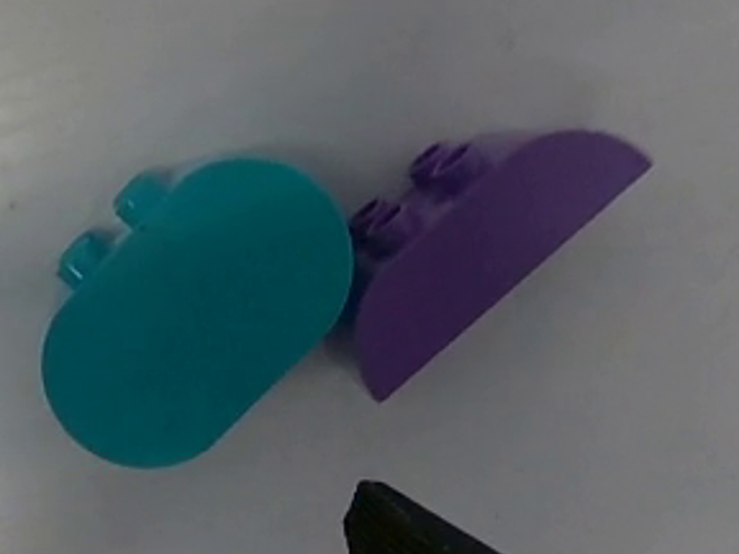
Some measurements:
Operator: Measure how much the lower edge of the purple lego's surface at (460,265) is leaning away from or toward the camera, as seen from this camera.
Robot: Away by 6°.
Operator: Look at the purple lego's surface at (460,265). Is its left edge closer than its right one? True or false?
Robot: True.
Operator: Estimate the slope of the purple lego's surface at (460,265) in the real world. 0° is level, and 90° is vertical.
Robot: 3°.
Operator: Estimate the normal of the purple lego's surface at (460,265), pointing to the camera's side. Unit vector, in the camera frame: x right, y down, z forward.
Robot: x=0.22, y=0.11, z=-0.97
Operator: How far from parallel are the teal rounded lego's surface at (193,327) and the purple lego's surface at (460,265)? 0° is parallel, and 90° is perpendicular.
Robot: 3°.
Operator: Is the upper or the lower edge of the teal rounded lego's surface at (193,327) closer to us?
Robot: Upper.
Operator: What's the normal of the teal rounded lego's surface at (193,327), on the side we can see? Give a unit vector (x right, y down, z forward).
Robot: x=0.23, y=0.16, z=-0.96
